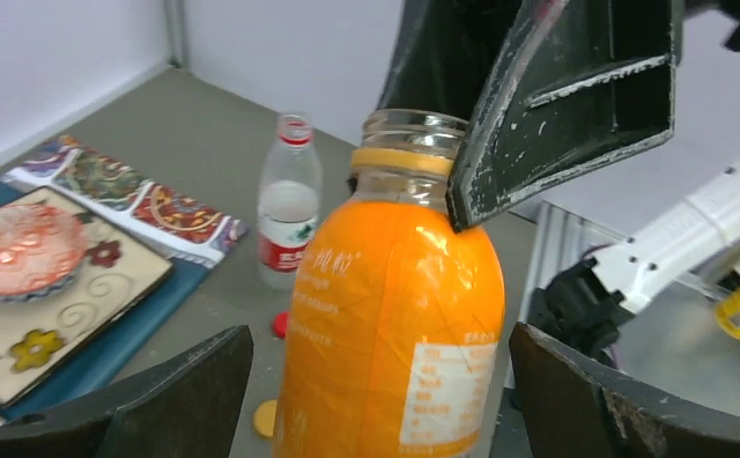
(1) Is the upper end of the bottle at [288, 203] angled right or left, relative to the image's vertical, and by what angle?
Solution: Right by 9°
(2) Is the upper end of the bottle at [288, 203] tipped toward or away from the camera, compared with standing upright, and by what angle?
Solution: Away from the camera by 7°
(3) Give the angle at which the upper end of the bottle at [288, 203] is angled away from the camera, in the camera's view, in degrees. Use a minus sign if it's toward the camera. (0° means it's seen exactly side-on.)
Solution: -36
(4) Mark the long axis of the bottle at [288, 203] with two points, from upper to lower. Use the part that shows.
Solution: [302, 114] and [274, 289]
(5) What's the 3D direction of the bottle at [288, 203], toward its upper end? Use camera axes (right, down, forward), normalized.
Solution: x=0.25, y=-0.78, z=-0.58
